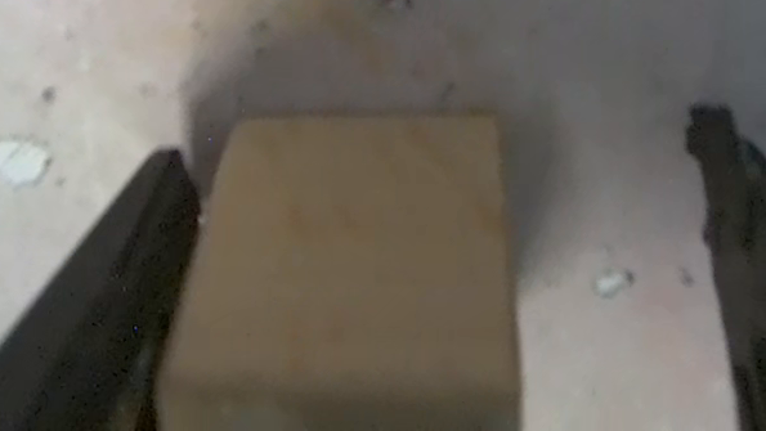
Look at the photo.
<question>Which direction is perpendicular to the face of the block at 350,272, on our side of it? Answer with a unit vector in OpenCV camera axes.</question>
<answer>(-0.02, -0.67, -0.74)</answer>
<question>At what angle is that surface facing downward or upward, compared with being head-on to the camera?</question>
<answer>Upward by 40 deg</answer>
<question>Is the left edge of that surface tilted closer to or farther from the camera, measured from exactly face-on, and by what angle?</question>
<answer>Farther from the camera by 3 deg</answer>
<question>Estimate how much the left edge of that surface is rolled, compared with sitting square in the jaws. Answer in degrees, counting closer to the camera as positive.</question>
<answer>0</answer>
